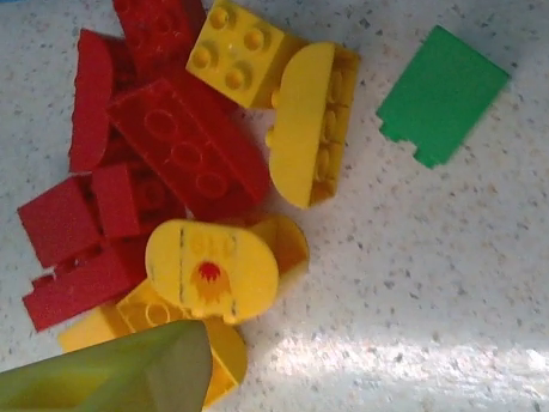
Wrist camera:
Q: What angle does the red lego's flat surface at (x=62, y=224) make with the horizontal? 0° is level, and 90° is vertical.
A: 1 deg.
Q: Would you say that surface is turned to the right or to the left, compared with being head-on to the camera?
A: Left.
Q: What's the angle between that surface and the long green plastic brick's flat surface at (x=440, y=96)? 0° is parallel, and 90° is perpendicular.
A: 1 deg.
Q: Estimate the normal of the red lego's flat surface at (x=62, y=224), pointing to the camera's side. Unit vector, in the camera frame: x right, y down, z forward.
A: (-0.48, 0.17, -0.86)
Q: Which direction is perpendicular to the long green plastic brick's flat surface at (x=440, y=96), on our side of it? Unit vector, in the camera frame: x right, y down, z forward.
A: (-0.45, 0.17, -0.87)
